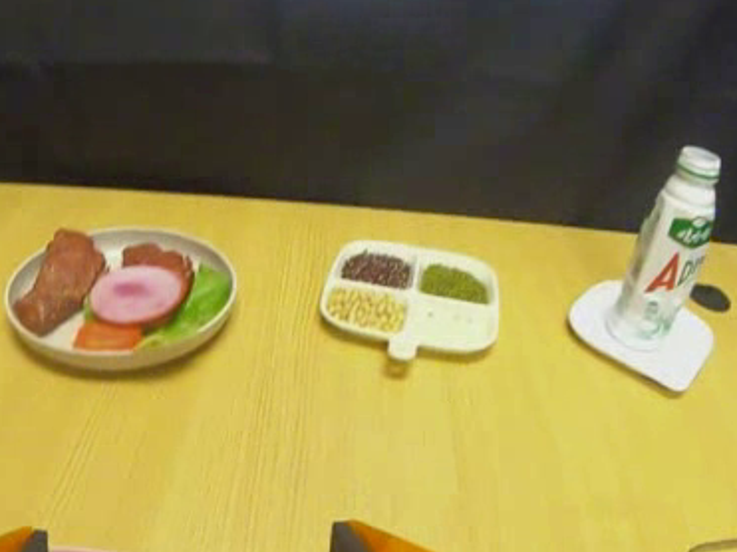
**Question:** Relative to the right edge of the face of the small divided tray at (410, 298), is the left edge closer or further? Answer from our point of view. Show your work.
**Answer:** Normal (right, down, forward): [0.13, -0.85, -0.51]
Result: Closer

